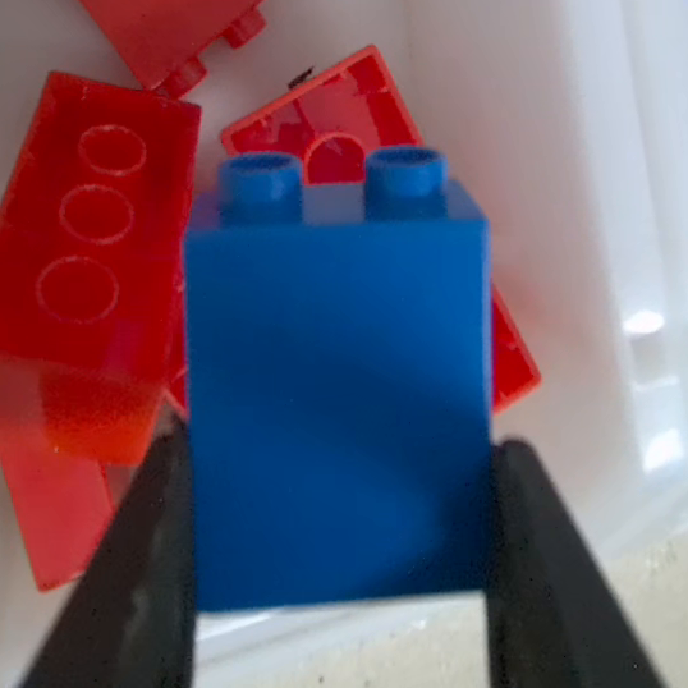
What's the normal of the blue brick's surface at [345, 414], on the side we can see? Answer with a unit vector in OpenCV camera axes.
x=0.02, y=0.39, z=-0.92
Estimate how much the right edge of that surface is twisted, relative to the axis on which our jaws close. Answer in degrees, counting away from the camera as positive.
1
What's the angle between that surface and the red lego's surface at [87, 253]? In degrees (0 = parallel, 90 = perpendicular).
62°
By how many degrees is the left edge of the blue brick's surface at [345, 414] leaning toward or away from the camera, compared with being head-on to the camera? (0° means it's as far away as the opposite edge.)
1° toward
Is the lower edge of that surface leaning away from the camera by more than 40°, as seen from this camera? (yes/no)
no
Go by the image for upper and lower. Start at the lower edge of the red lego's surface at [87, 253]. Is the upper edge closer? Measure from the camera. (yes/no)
no
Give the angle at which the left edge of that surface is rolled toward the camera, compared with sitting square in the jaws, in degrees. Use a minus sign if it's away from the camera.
15
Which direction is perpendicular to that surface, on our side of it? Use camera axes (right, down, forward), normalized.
x=0.25, y=-0.60, z=-0.76
